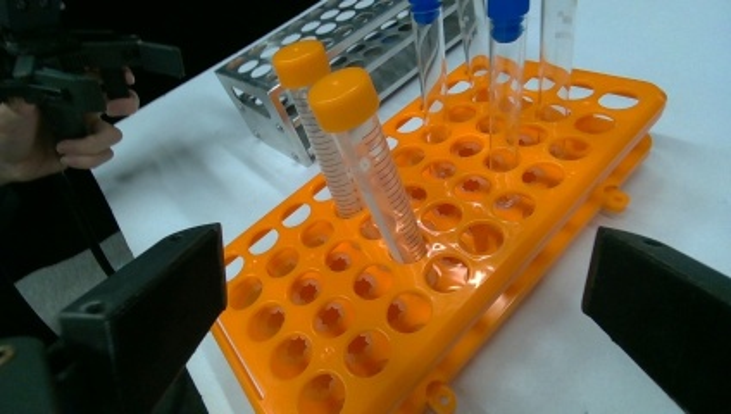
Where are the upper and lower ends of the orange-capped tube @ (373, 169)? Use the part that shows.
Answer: (333, 72) and (411, 262)
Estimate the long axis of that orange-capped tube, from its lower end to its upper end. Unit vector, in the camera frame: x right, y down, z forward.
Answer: x=-0.32, y=-0.67, z=-0.67
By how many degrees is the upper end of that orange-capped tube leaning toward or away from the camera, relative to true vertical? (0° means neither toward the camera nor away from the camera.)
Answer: 1 degree away from the camera
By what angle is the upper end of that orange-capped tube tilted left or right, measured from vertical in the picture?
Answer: 22 degrees left
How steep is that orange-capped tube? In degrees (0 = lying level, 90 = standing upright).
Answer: 88 degrees
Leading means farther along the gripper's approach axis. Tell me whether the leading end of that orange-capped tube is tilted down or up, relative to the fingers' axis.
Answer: down
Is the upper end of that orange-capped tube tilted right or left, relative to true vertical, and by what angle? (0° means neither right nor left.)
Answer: 2 degrees left
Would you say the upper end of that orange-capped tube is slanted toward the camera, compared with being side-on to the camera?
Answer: yes
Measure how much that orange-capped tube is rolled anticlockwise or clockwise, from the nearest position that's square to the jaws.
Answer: 21 degrees anticlockwise
